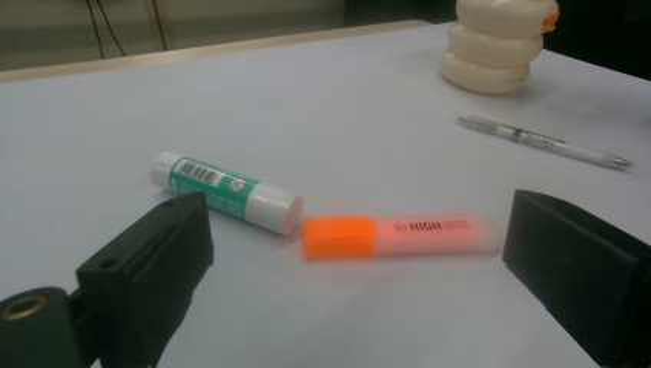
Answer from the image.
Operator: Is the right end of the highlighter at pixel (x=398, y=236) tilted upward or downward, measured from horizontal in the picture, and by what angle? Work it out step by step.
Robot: Ends: right (x=503, y=231); left (x=304, y=241)
Result: Up by 3 deg.
